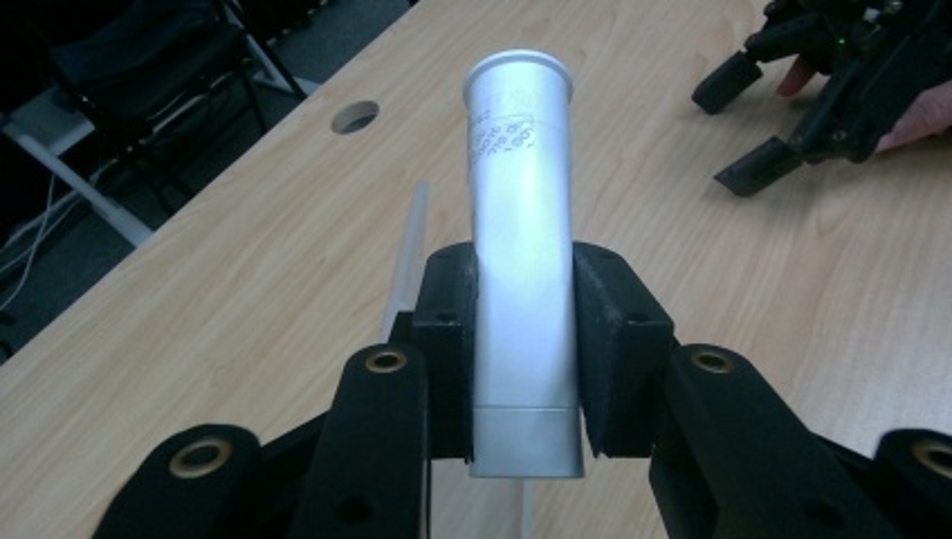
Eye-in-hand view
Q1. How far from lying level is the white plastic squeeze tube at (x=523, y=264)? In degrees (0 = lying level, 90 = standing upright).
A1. 18 deg

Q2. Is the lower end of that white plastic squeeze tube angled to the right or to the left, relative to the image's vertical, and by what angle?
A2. 2 deg to the right

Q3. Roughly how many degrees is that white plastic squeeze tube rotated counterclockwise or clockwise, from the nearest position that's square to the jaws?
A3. 0 deg

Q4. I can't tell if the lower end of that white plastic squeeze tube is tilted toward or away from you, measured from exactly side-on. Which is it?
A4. toward me

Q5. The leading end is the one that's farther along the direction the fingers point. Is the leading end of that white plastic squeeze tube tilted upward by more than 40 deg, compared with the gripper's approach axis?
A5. yes

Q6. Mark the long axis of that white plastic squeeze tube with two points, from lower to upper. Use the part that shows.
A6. (x=530, y=477) and (x=516, y=50)

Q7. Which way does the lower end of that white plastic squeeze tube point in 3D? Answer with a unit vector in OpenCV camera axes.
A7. (0.00, 0.95, -0.31)

